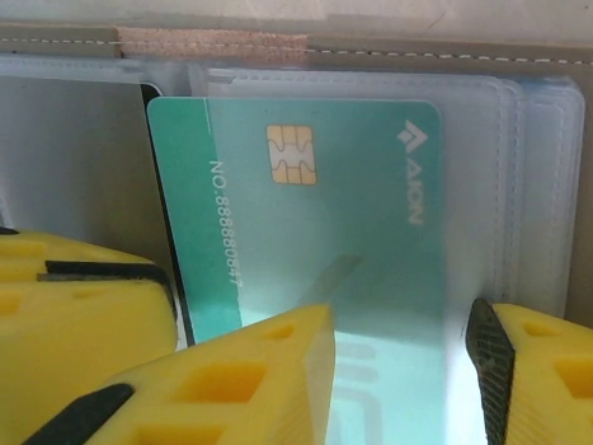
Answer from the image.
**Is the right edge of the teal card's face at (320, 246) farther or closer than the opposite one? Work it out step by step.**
Normal (right, down, forward): [-0.44, 0.46, -0.77]
Result: closer

